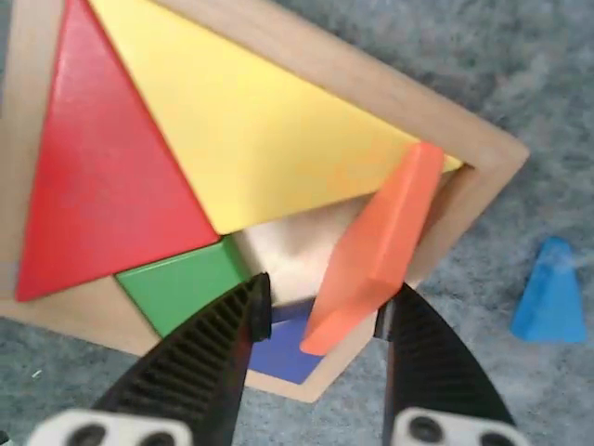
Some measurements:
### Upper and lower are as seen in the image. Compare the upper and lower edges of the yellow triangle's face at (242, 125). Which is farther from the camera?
lower

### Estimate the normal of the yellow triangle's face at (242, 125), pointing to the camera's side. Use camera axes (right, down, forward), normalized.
[-0.01, 0.54, -0.84]

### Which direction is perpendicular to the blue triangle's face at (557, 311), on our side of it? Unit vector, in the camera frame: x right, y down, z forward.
[0.28, 0.36, -0.89]

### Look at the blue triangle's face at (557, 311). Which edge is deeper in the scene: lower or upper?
lower

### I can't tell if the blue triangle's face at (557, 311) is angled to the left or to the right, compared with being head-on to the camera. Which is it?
right

